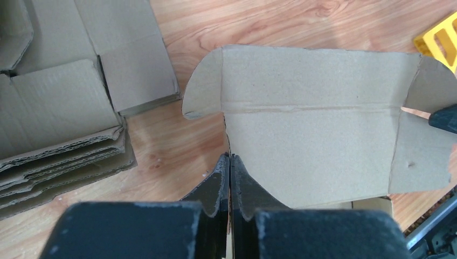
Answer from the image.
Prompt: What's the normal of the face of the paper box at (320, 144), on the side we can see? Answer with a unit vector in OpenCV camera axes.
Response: [0.21, 0.16, -0.96]

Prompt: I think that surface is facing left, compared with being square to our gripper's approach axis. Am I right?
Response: No

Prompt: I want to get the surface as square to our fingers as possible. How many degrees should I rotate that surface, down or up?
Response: Turn it down by 41°

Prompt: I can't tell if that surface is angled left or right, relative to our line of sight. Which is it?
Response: Right

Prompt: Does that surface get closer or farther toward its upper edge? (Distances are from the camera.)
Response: Closer

